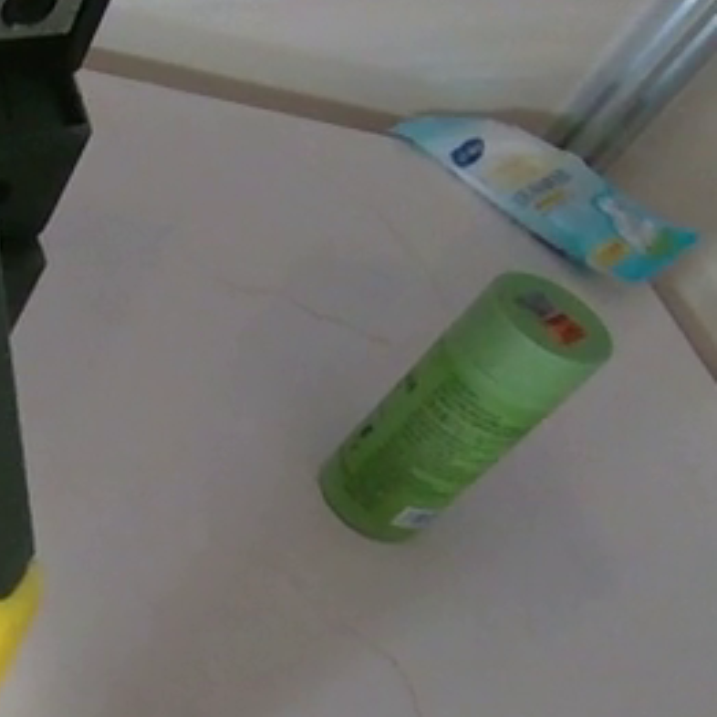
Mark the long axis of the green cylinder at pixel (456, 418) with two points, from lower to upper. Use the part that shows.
(349, 525) and (577, 296)
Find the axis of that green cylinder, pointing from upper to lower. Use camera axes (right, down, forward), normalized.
[-0.54, 0.70, 0.46]
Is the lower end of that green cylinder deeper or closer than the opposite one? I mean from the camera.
deeper
